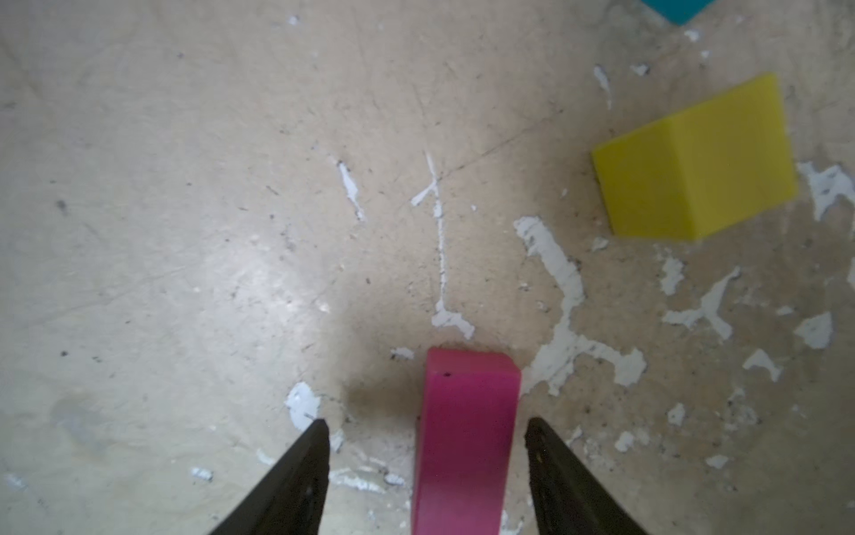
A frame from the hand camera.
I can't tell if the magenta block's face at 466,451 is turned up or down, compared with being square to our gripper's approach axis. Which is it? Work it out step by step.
Normal (right, down, forward): x=0.06, y=0.15, z=-0.99
Fingers: x=-0.01, y=-0.45, z=0.89
Result: up
